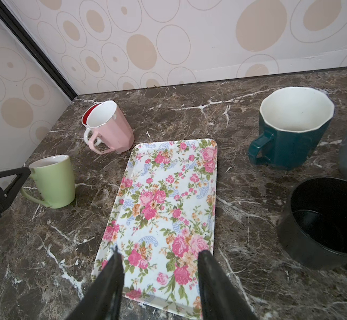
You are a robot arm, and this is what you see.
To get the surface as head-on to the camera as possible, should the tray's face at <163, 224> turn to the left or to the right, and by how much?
turn it right by 21 degrees
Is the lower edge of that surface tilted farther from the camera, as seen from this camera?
no
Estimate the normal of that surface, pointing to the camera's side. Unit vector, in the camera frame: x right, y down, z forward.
(-0.30, -0.56, -0.78)
